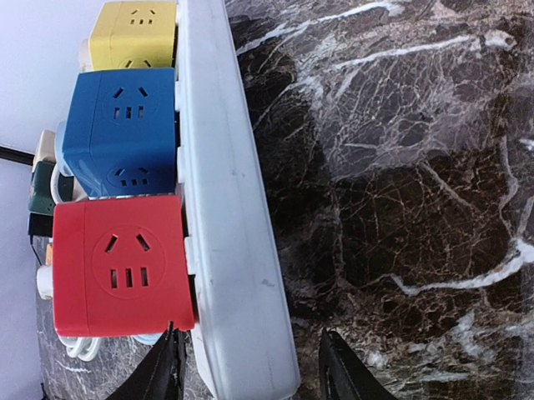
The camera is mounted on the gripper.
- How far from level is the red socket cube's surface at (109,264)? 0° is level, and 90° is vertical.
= 56°.
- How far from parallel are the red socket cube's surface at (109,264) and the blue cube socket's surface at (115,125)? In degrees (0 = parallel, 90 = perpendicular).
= 4°.
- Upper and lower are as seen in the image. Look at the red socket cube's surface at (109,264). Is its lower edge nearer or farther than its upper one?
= Nearer.
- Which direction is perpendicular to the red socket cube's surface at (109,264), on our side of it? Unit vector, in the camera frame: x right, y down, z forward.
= (0.31, -0.39, -0.87)
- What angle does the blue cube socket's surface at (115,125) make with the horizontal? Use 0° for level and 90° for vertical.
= 55°.
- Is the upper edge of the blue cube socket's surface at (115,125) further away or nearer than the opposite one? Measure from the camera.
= Further away.
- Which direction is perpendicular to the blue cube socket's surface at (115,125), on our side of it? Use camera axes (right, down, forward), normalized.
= (0.31, -0.32, -0.89)
